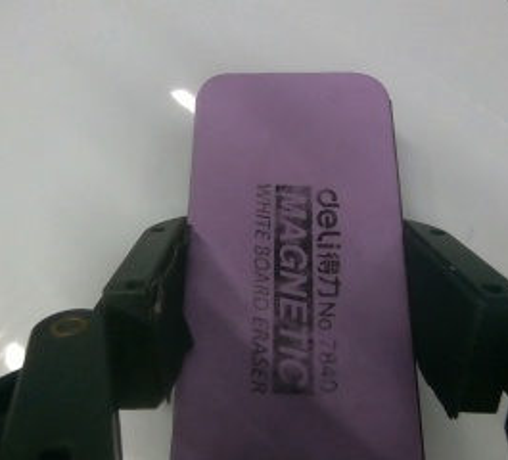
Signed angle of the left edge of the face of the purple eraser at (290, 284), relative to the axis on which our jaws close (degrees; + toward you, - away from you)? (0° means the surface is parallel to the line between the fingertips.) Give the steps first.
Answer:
Normal (right, down, forward): (-0.04, -0.25, -0.97)
Line between the fingertips: (1.00, 0.01, 0.01)
Result: -3
